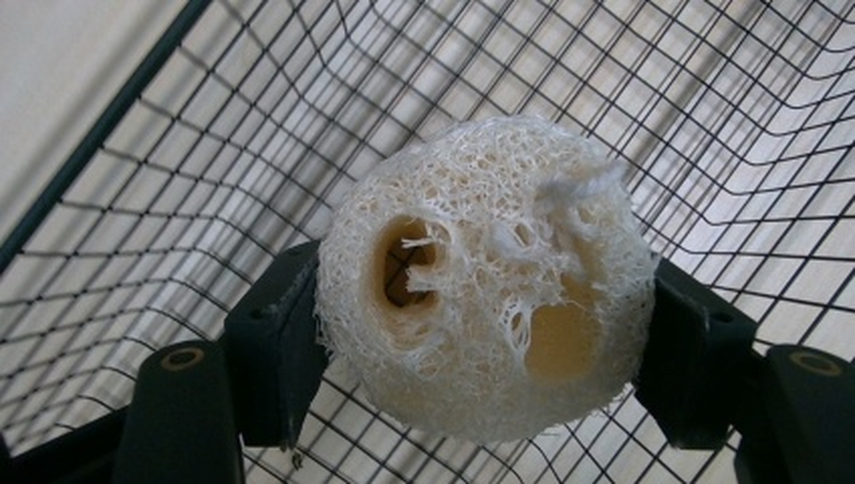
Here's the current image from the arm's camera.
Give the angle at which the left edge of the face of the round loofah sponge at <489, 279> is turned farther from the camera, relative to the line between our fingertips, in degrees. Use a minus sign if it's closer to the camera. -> 4
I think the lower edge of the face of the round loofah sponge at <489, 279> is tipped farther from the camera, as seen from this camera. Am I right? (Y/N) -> Y
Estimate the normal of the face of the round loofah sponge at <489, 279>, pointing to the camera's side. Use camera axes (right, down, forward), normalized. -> [-0.08, 0.17, -0.98]
